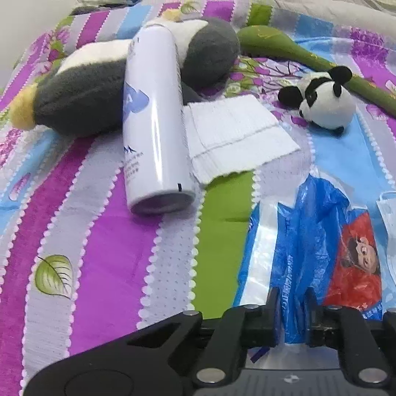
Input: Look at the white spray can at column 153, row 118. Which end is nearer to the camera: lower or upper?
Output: The lower end.
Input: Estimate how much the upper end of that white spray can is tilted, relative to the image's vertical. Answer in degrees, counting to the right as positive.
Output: -3
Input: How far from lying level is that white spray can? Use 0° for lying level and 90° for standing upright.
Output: 25 degrees.
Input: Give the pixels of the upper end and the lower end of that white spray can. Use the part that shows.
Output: column 153, row 24 and column 164, row 213
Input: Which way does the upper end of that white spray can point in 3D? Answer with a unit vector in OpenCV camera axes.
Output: x=-0.20, y=-0.93, z=0.32
